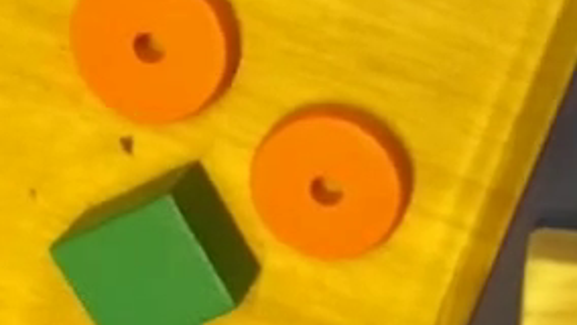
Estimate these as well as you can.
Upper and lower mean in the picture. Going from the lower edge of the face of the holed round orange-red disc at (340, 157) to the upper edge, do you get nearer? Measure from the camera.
Yes.
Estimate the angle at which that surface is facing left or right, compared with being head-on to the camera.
Left by 12°.
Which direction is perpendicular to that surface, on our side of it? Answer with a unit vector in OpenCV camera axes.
[-0.23, 0.33, -0.91]
